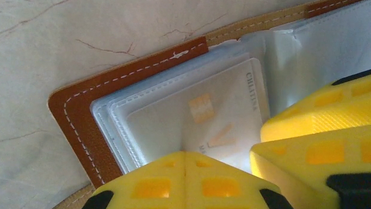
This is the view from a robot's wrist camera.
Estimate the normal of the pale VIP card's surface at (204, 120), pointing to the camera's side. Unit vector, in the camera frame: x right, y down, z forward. [0.35, 0.39, -0.85]
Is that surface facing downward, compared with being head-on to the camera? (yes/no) yes
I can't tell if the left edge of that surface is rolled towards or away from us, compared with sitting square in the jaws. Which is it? towards
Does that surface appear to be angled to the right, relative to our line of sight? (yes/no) yes
